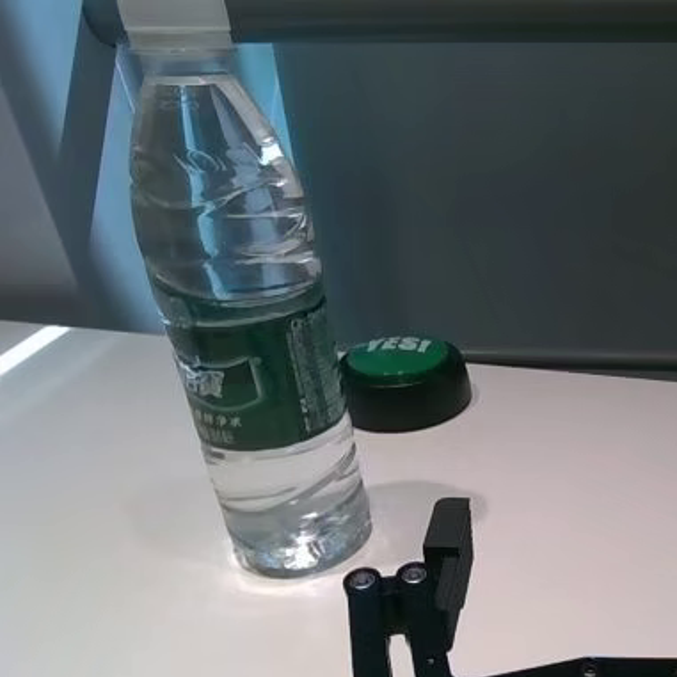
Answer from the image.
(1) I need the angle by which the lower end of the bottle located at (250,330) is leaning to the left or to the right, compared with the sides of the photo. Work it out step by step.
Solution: Ends: lower (311,573); upper (180,48)
Result: right by 14 deg
